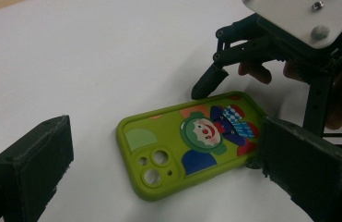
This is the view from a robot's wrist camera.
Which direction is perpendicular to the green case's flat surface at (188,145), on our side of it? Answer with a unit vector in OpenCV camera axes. x=0.18, y=-0.65, z=-0.74
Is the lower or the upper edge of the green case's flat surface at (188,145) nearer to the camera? the lower edge
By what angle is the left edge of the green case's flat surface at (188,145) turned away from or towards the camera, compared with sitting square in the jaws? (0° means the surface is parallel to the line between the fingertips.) towards the camera by 5°
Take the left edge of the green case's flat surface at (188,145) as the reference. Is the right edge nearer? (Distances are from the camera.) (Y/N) N
